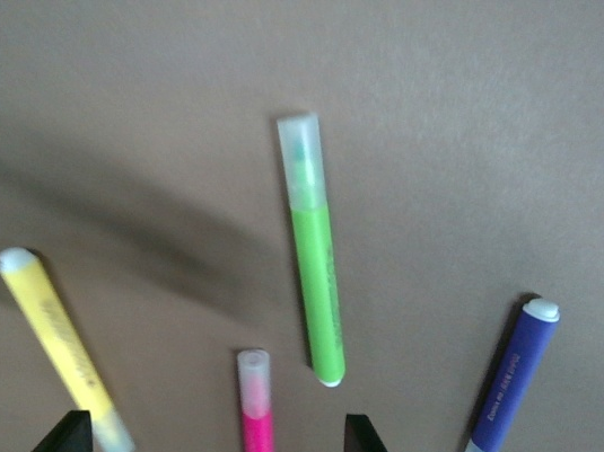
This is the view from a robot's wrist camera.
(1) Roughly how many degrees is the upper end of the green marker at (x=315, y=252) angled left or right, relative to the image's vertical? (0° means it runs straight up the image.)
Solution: left by 7 degrees
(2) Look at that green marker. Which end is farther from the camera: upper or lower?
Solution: lower
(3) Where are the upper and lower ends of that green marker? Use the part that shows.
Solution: (x=297, y=115) and (x=332, y=387)
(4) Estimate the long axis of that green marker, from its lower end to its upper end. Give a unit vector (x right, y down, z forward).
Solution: (-0.13, -0.91, -0.39)
